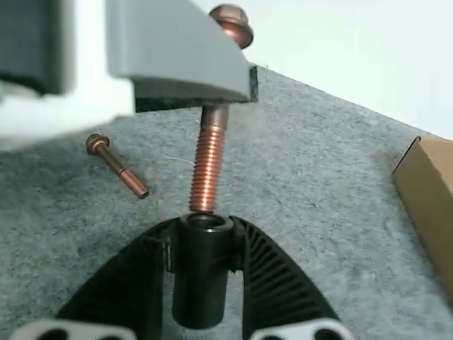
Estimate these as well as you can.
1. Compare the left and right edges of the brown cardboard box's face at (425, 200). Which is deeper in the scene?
Left.
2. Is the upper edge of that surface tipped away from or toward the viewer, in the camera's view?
Away.
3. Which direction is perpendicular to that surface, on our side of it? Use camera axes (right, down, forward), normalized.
(-0.99, -0.15, -0.07)
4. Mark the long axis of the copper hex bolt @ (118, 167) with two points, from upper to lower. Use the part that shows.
(89, 136) and (146, 196)
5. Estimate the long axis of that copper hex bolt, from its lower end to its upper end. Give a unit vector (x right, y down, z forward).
(-0.70, -0.60, 0.40)
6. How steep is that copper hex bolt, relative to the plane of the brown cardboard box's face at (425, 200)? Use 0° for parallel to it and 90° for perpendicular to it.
48°.
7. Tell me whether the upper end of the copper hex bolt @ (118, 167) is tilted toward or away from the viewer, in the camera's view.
Away.
